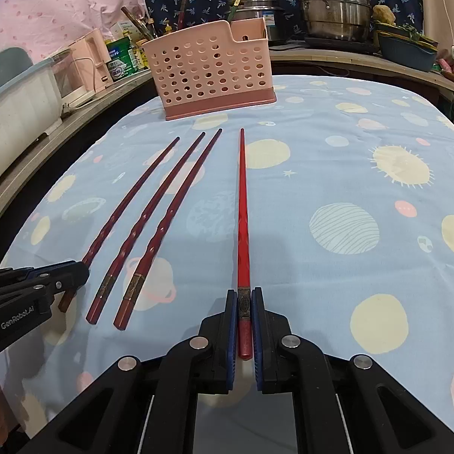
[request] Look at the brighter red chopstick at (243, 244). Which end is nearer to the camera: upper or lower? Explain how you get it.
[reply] Ends: lower (245, 360); upper (241, 128)
Axis, upper to lower (right, down, forward): (-0.03, 0.73, -0.68)
Result: the lower end
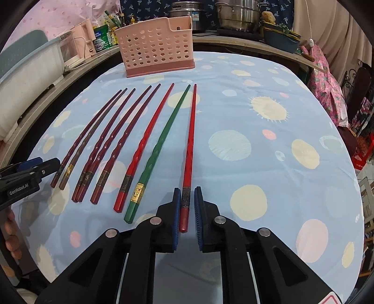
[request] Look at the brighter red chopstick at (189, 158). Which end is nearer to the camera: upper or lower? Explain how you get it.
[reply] Ends: lower (182, 232); upper (195, 84)
Axis, upper to lower (right, down, forward): (-0.08, 0.79, -0.61)
Result: the lower end
